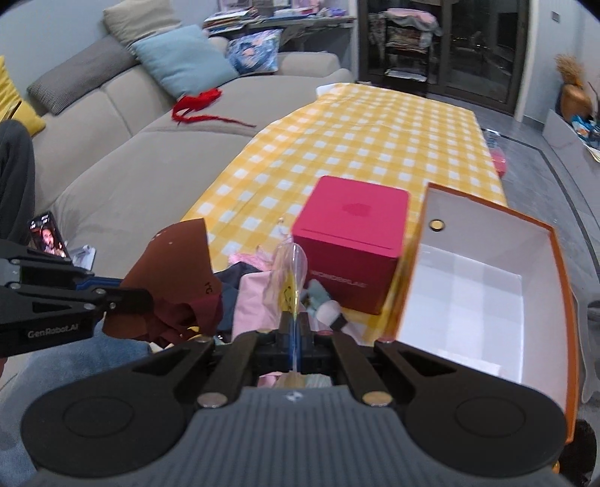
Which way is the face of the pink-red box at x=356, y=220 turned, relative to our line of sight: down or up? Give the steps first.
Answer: Normal (right, down, forward): [-0.08, -0.68, -0.73]
Result: up
